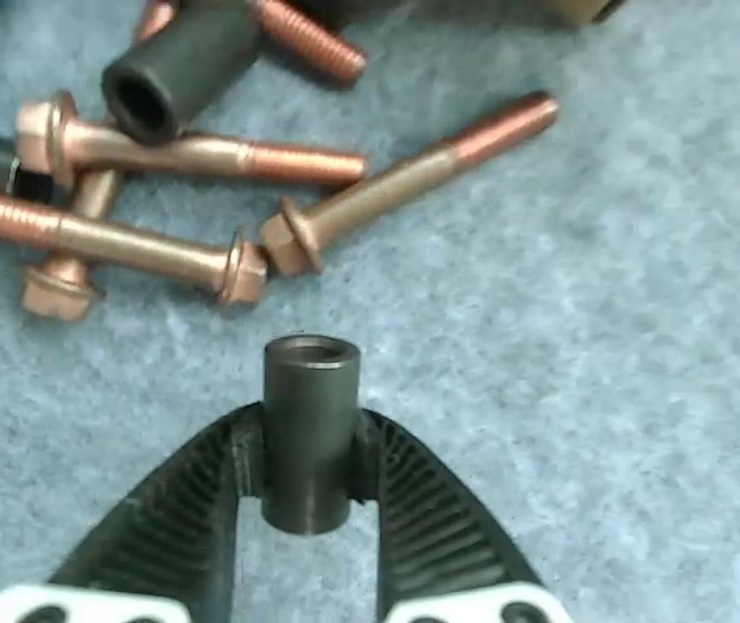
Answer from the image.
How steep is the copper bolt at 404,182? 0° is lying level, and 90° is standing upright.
7°

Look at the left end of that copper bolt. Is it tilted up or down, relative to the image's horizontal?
down

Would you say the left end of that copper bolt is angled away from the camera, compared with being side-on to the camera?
no

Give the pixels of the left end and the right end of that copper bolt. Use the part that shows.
268,254 and 556,102

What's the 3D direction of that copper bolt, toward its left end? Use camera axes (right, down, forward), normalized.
(-0.87, 0.48, -0.14)

